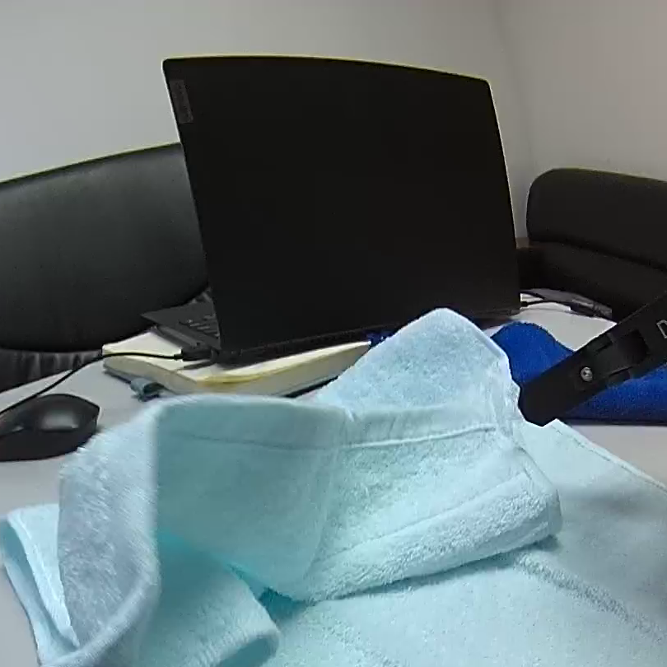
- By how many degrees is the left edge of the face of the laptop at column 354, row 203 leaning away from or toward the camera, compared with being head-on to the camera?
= 35 deg toward the camera
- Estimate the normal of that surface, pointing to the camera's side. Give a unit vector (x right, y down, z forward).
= x=0.54, y=0.13, z=-0.83
